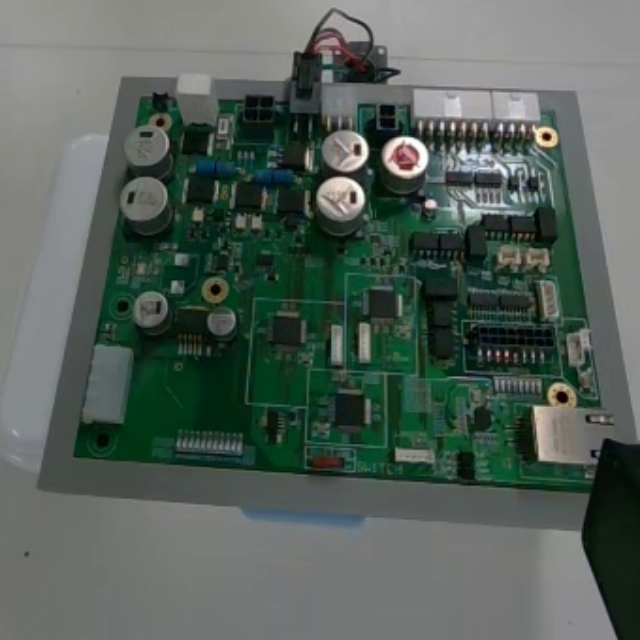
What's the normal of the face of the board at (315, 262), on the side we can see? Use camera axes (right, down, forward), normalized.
(0.01, -0.26, -0.97)

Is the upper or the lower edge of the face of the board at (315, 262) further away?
upper

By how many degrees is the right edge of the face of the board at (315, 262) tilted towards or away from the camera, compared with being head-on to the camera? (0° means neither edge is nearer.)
0°

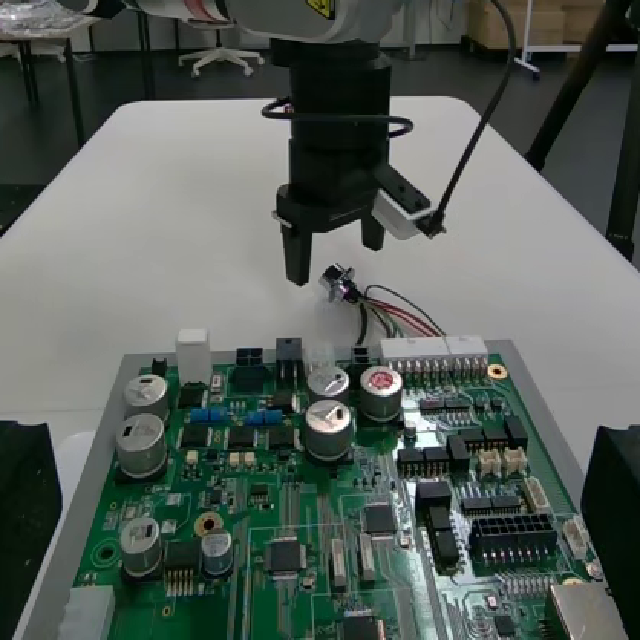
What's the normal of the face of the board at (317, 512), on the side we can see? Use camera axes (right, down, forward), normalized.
(0.00, -0.79, -0.61)

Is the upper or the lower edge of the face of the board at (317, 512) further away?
upper

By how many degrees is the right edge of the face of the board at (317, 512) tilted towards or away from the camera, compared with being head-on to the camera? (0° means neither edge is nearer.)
0°

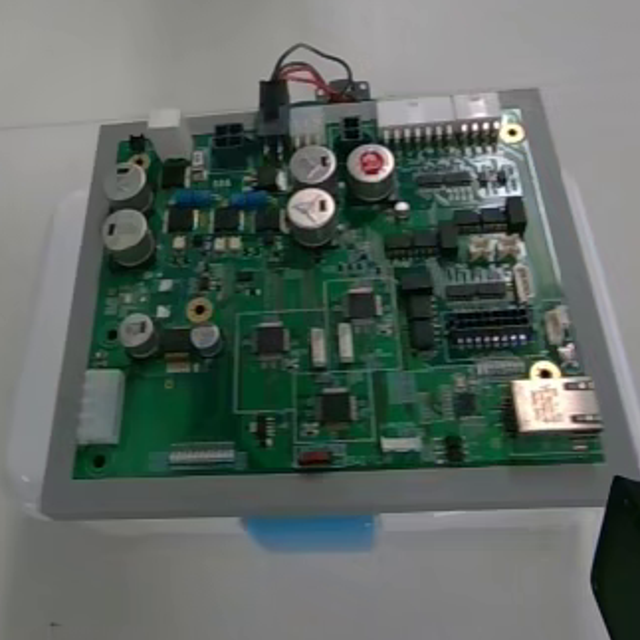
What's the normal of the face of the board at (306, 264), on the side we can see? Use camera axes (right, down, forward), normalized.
(-0.09, -0.38, -0.92)

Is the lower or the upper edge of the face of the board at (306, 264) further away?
upper

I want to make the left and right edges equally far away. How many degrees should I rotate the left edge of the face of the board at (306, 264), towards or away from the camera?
turn it towards the camera by 7°

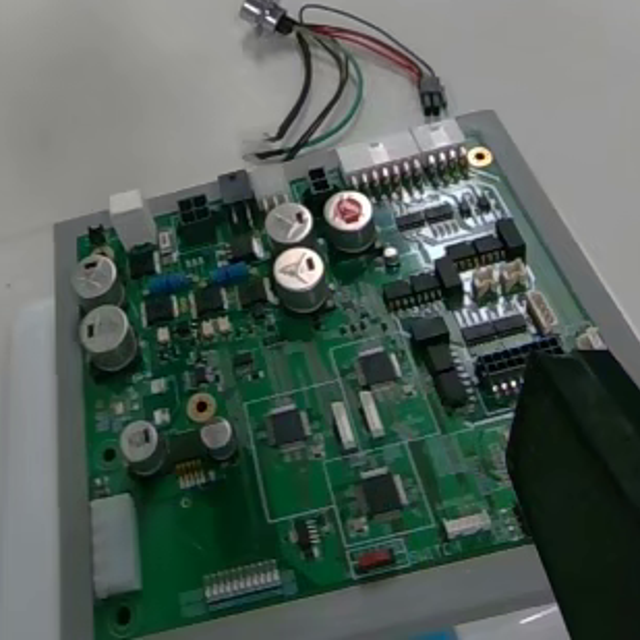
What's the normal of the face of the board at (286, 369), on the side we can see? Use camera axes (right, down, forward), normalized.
(-0.11, -0.47, -0.88)

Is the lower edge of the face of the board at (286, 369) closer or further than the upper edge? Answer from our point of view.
closer

